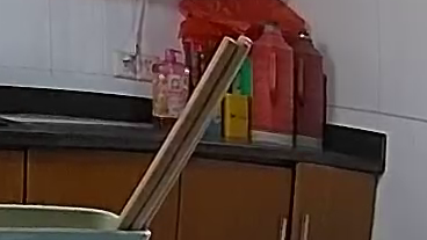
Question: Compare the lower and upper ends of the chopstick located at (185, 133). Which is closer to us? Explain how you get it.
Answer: Ends: upper (239, 33); lower (126, 232)
Axis, lower to upper (right, down, forward): [0.53, -0.84, -0.13]
Result: upper

